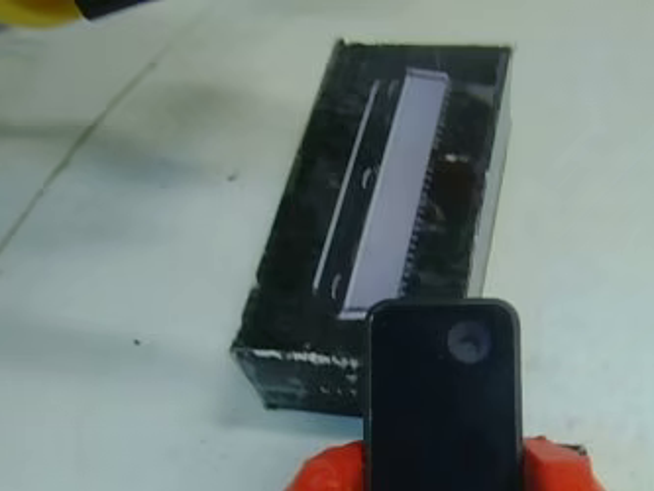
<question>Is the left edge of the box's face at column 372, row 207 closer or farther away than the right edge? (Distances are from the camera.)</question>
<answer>farther away</answer>
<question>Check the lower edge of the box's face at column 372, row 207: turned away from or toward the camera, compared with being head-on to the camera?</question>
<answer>toward</answer>
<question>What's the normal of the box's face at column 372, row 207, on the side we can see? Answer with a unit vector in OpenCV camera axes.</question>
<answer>x=-0.21, y=-0.70, z=-0.68</answer>
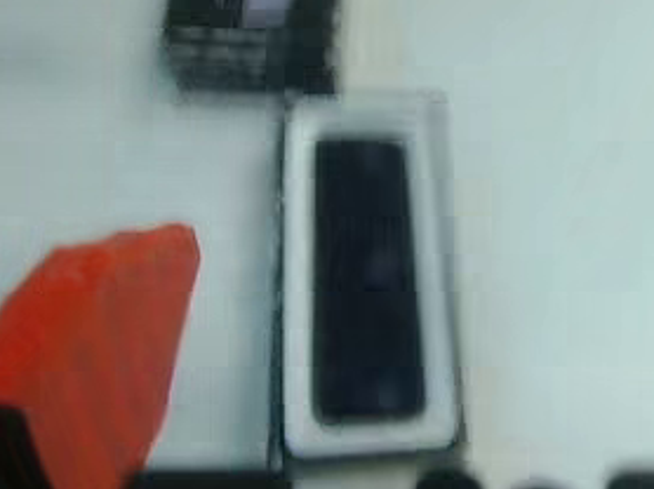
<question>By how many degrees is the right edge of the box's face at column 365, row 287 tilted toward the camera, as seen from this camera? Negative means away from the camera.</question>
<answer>1</answer>
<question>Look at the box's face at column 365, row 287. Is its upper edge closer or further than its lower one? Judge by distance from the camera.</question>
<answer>further</answer>
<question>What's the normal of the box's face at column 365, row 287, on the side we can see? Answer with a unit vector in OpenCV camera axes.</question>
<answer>x=-0.06, y=-0.46, z=-0.89</answer>
